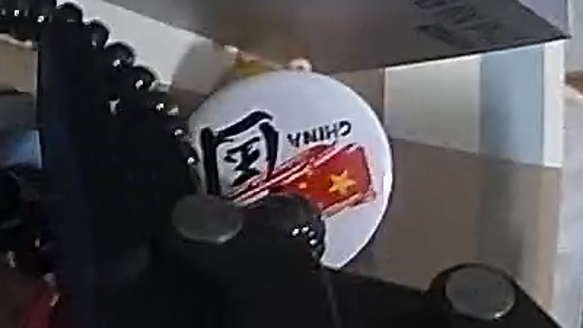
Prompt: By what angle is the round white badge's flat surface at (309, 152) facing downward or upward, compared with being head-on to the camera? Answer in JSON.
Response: {"direction": "down", "degrees": 6}

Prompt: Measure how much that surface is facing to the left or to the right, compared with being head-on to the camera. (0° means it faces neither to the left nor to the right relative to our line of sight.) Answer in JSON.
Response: {"direction": "right", "degrees": 17}

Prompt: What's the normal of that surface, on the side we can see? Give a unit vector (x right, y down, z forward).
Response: x=0.27, y=0.11, z=-0.96

